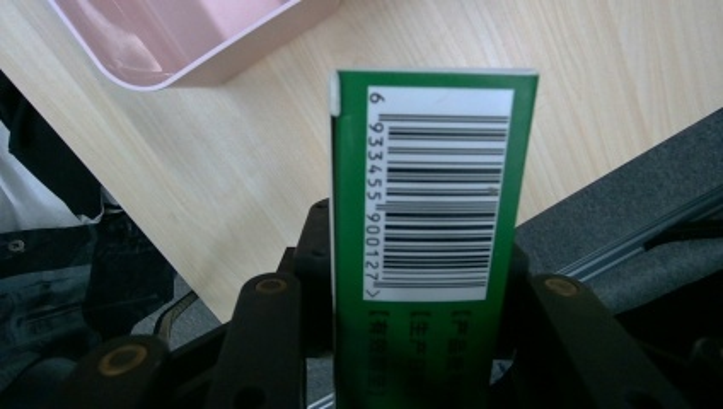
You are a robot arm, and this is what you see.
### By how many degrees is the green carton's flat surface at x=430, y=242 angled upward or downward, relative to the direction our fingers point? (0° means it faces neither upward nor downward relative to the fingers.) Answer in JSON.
{"direction": "none", "degrees": 0}

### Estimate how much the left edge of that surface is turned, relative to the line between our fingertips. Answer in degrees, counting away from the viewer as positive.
-1

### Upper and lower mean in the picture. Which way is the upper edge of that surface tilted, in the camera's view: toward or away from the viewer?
Toward

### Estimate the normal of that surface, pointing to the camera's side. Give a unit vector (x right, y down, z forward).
x=0.03, y=0.31, z=-0.95

